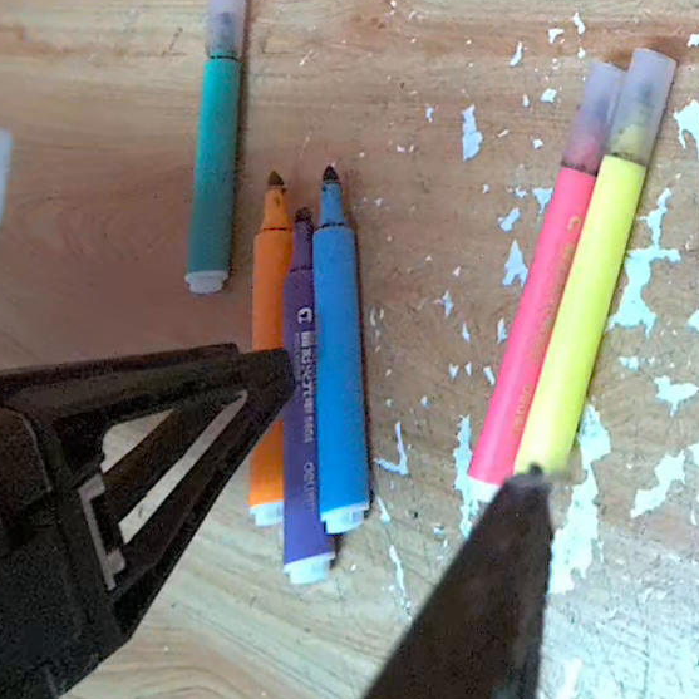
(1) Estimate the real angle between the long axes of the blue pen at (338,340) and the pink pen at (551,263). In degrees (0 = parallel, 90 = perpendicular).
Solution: 33 deg
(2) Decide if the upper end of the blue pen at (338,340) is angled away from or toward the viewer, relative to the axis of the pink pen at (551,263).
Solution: away
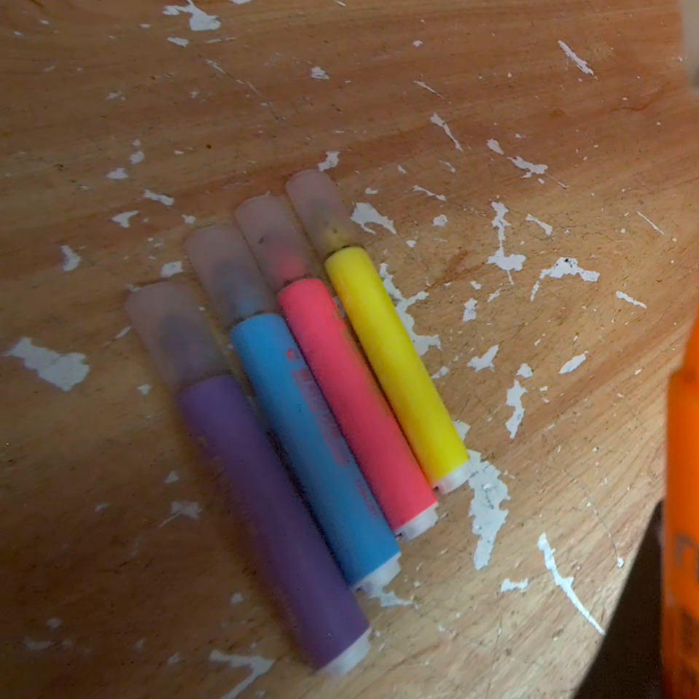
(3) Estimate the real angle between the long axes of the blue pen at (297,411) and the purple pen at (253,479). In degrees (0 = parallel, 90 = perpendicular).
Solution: 2 deg
